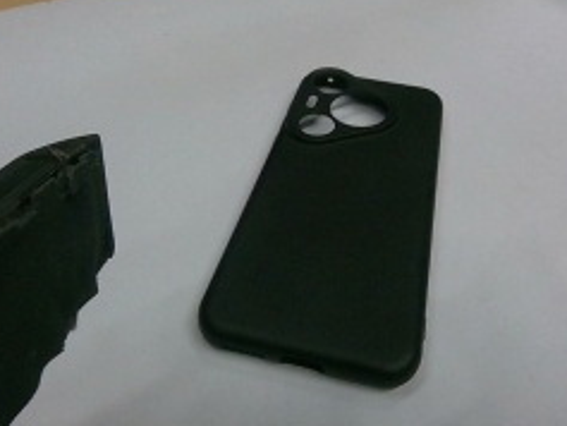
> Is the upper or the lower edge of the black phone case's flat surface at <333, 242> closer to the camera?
lower
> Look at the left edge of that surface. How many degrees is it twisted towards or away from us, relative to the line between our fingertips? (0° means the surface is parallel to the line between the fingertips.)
2° towards
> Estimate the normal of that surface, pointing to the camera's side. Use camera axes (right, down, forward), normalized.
x=-0.01, y=-0.65, z=-0.76
